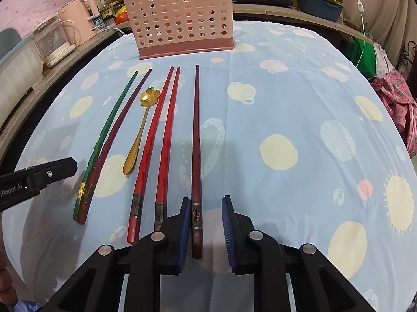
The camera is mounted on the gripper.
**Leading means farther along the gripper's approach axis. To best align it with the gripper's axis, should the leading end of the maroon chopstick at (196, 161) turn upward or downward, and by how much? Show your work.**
Ends: upper (197, 64); lower (197, 259)
Axis, lower to upper (right, down, forward): [-0.04, -0.84, 0.55]
Fingers: [-0.01, -0.23, 0.97]
Result: turn it down by 43 degrees

